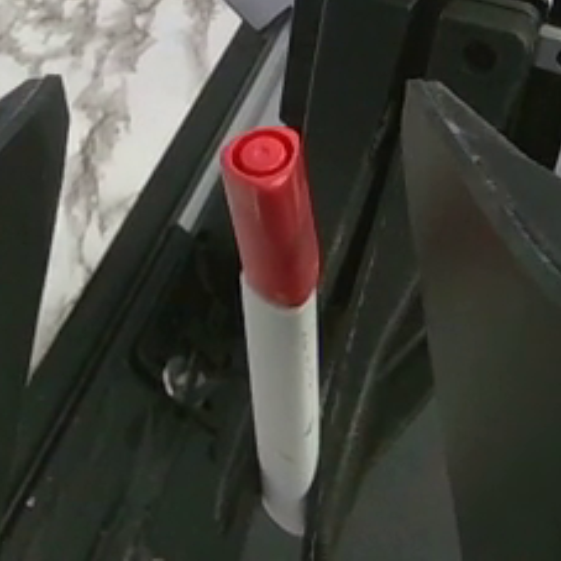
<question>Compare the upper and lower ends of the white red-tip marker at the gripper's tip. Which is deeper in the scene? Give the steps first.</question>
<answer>Ends: lower (292, 533); upper (272, 128)
Axis, upper to lower (right, down, forward): x=0.03, y=0.56, z=0.83
Result: The lower end</answer>
